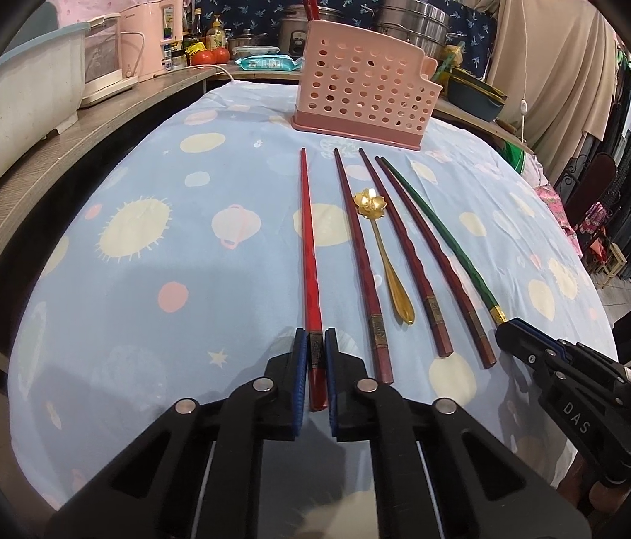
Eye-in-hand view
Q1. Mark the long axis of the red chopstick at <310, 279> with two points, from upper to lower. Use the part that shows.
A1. <302, 148> and <320, 410>

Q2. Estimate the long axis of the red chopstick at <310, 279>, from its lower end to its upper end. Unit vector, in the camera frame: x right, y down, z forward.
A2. x=-0.06, y=-0.79, z=0.61

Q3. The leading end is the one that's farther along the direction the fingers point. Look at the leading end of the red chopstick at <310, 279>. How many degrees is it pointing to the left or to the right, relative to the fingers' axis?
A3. to the left by 4°

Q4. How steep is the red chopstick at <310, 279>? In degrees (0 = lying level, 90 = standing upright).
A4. 1°

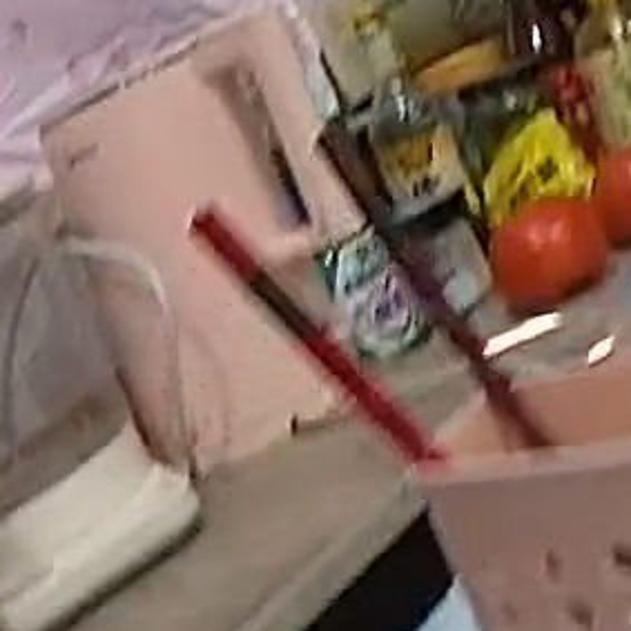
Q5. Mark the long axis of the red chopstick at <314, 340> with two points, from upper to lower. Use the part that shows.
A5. <196, 211> and <437, 467>

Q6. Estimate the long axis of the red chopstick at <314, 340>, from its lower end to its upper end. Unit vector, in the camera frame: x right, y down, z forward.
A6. x=-0.70, y=-0.71, z=-0.08

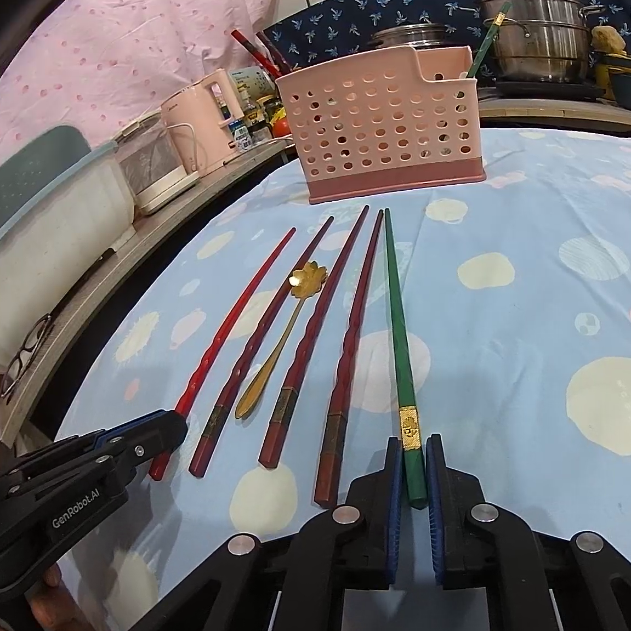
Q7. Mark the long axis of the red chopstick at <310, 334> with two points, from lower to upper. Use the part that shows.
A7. <266, 468> and <367, 206>

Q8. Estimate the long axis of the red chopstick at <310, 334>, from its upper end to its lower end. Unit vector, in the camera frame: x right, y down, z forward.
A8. x=-0.28, y=0.67, z=-0.68

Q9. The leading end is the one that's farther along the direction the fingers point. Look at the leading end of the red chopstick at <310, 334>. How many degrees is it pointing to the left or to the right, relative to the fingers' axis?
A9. to the right by 6°

